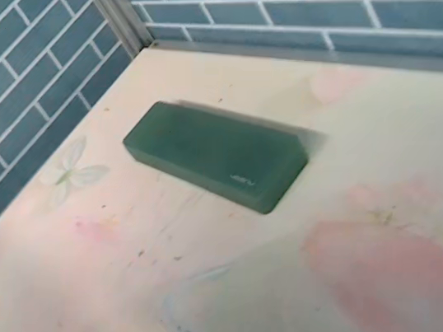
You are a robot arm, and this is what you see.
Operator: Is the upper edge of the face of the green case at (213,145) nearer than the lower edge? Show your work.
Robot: Normal (right, down, forward): [-0.44, -0.60, -0.66]
Result: no
